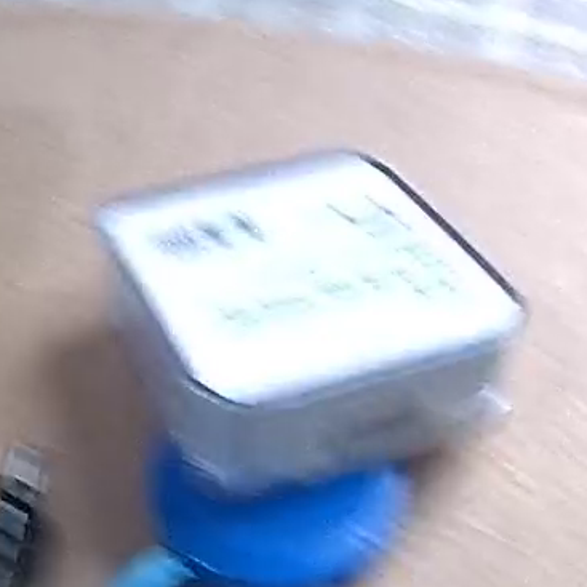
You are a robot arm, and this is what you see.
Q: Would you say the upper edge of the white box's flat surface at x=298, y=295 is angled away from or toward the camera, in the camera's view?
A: away from the camera
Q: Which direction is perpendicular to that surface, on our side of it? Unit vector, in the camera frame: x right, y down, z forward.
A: x=0.03, y=-0.79, z=-0.61
